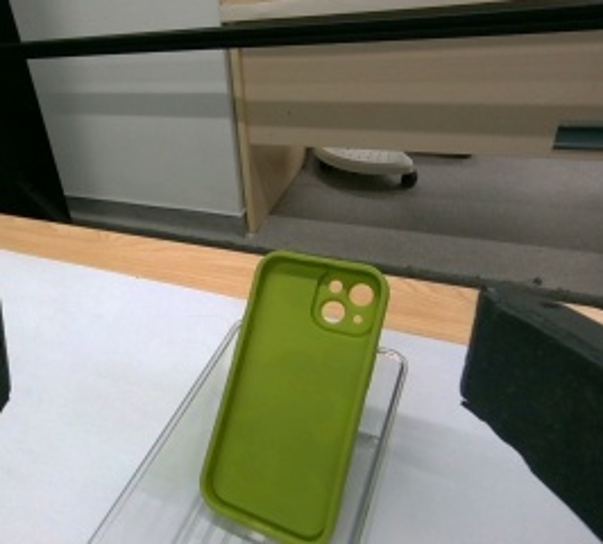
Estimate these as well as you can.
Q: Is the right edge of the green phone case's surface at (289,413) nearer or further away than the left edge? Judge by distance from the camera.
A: Nearer.
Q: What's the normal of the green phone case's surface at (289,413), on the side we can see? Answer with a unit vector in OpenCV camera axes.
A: [-0.18, -0.27, -0.95]
